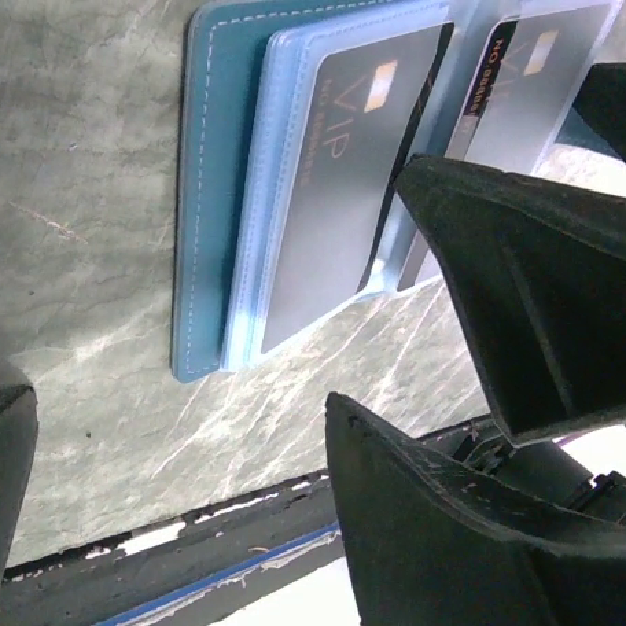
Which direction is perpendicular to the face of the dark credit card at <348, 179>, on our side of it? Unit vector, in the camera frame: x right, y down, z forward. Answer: (0.71, 0.56, -0.43)
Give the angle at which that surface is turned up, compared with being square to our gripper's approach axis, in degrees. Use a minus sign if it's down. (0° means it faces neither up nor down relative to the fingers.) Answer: 4
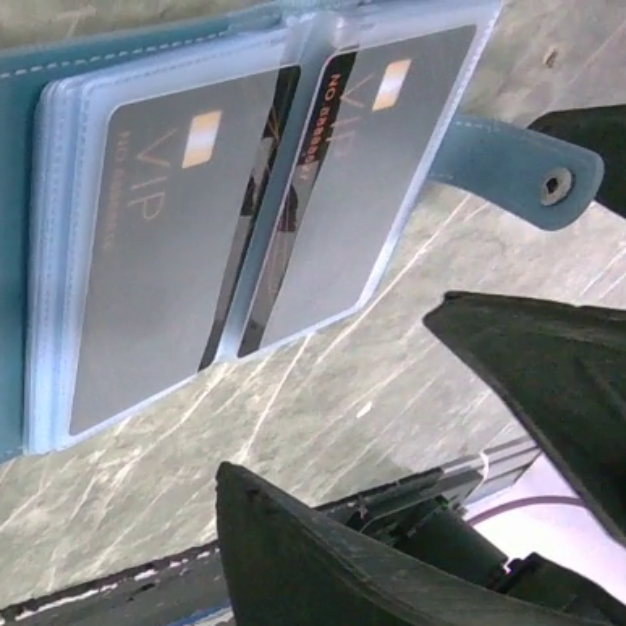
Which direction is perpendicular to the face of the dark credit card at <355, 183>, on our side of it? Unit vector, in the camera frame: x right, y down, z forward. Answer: (0.71, 0.56, -0.42)
